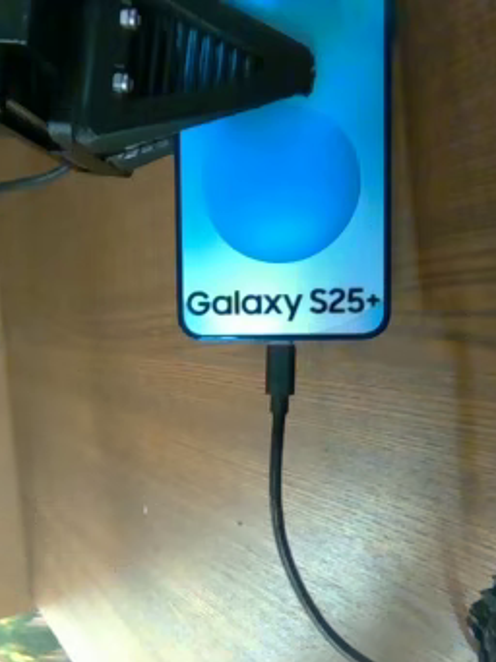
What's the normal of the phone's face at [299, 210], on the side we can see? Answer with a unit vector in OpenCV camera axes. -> (-0.08, 0.00, -1.00)
